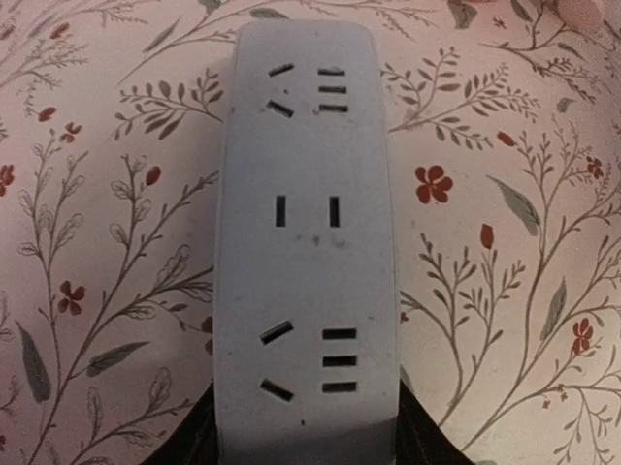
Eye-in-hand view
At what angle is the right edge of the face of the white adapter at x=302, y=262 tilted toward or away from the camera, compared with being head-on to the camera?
2° away
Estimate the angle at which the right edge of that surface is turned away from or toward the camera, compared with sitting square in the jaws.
3° away
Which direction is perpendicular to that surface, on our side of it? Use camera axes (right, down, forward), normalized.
(0.06, -0.20, -0.98)
